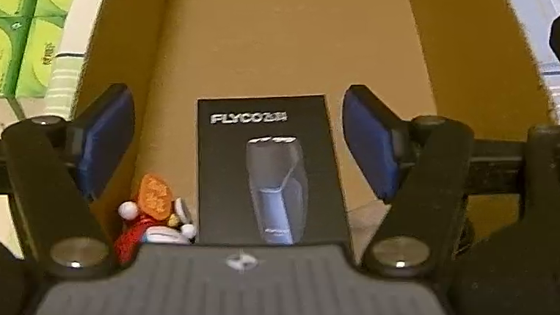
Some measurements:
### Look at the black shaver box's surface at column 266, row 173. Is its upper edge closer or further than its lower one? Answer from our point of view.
further

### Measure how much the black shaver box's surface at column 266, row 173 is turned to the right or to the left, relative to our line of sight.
3 degrees right

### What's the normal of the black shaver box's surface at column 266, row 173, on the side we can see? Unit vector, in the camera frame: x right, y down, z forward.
(0.07, -0.51, -0.86)

